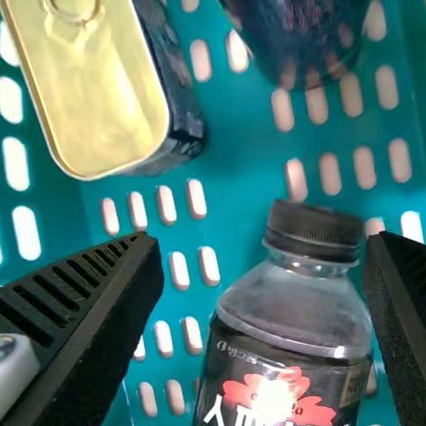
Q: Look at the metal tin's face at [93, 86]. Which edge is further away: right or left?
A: left
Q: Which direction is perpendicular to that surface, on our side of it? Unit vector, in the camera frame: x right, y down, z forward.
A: (-0.31, 0.06, -0.95)
